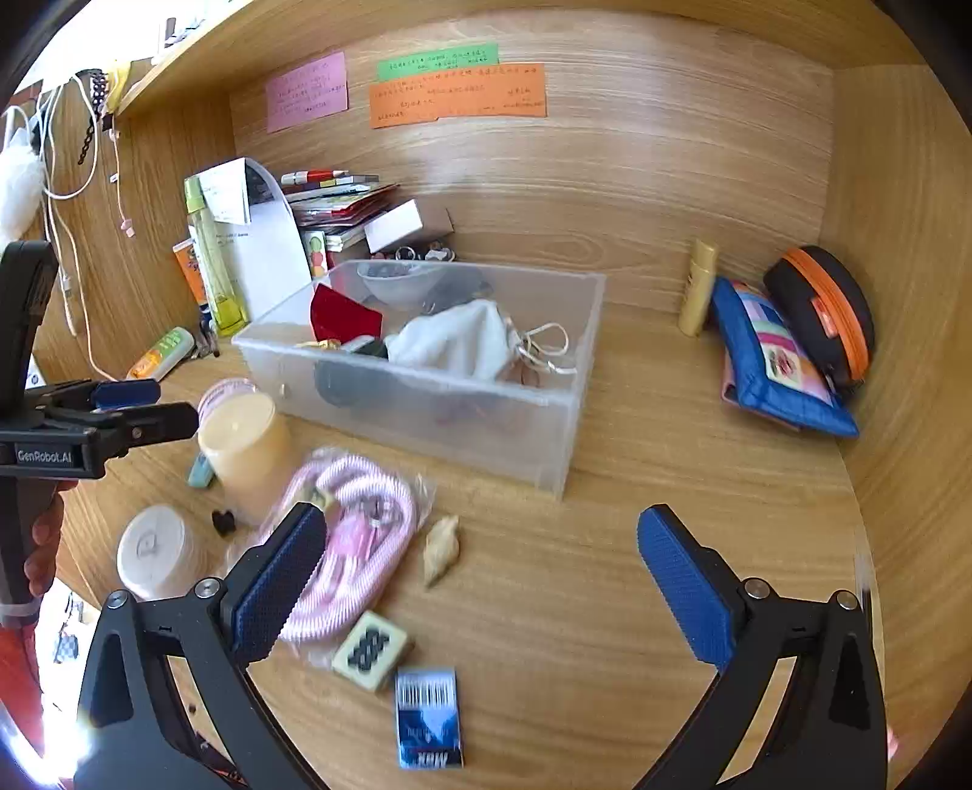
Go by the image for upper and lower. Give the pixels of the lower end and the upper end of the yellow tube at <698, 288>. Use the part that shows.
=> <687, 336> and <707, 241>
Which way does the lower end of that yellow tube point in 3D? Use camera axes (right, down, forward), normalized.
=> x=0.06, y=0.77, z=0.63
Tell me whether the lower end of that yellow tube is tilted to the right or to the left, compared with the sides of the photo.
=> Left
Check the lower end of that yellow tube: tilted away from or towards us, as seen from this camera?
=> Away
